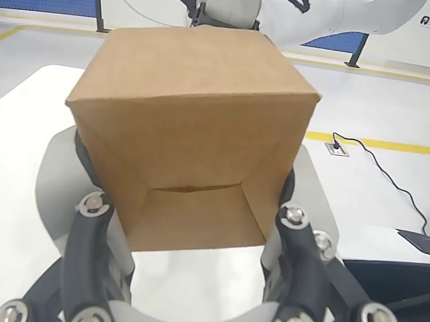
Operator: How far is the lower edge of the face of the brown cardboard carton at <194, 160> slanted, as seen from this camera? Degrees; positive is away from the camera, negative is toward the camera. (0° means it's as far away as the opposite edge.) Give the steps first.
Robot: Normal (right, down, forward): x=0.11, y=0.61, z=-0.79
Result: 37
